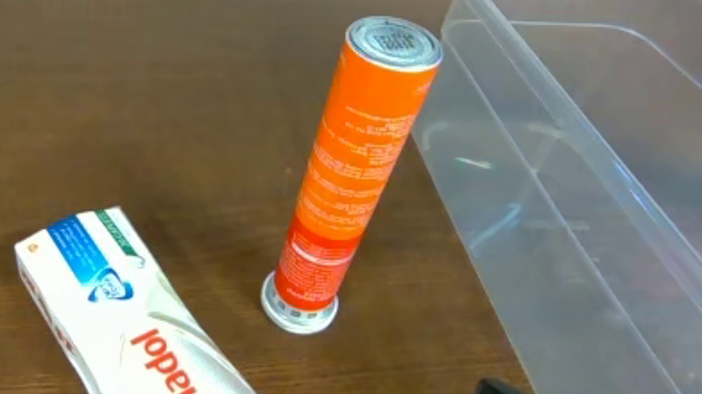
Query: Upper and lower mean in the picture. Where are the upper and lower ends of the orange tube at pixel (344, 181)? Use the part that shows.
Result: (404, 19) and (287, 331)
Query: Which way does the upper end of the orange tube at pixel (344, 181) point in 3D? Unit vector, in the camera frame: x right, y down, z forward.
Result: [0.26, -0.67, -0.69]
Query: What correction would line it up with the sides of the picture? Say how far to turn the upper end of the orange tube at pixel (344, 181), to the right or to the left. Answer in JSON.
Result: {"turn": "left", "degrees": 21}
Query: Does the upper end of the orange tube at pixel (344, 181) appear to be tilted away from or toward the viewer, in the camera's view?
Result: toward
